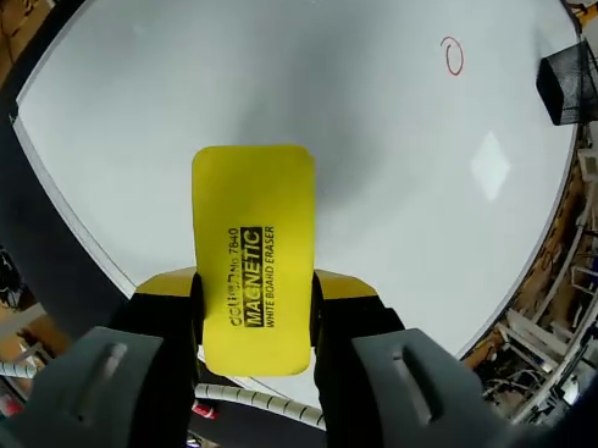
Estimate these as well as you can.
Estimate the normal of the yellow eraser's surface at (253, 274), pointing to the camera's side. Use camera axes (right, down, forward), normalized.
(0.16, 0.12, -0.98)
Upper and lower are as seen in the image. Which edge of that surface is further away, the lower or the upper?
the lower edge
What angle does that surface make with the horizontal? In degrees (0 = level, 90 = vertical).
7°
